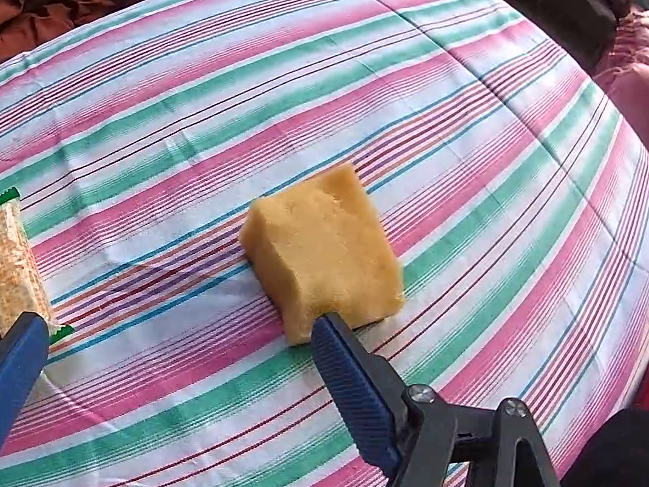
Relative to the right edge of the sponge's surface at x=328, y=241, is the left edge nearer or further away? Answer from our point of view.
Nearer
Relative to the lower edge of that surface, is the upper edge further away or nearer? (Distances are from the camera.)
Further away
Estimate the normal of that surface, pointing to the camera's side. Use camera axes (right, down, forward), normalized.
(0.29, -0.46, -0.84)
